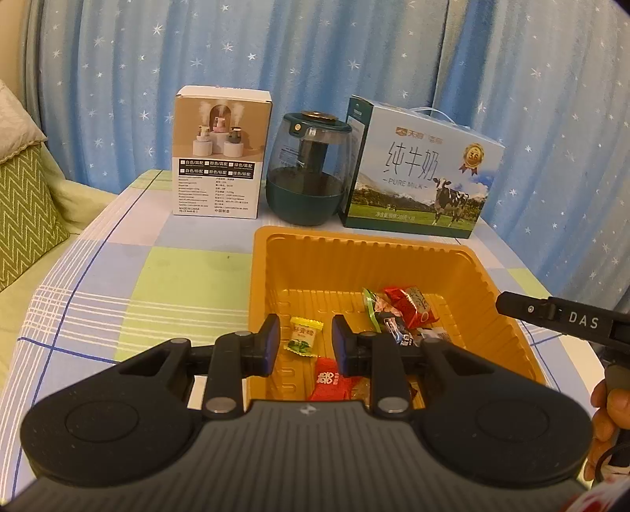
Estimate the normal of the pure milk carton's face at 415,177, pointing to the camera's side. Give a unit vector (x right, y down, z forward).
[0.15, 0.58, -0.80]
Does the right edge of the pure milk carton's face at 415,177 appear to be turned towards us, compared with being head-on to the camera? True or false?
False
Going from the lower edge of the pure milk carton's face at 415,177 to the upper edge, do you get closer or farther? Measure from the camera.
Closer
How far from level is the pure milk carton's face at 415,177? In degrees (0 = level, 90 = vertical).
87°
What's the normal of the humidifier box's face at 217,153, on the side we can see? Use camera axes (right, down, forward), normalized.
[0.21, 0.58, -0.79]
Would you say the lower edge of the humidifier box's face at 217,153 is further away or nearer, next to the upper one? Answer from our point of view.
Further away
